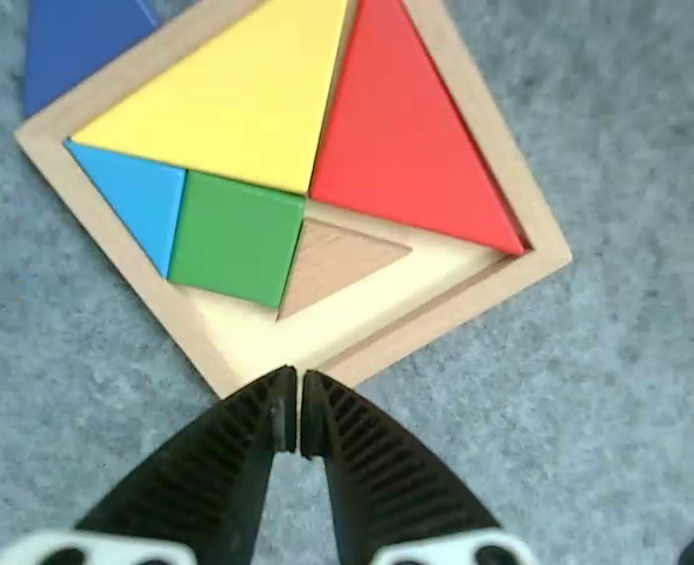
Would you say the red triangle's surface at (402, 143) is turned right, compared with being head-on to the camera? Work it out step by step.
Normal (right, down, forward): [0.07, 0.27, -0.96]
Result: Yes.
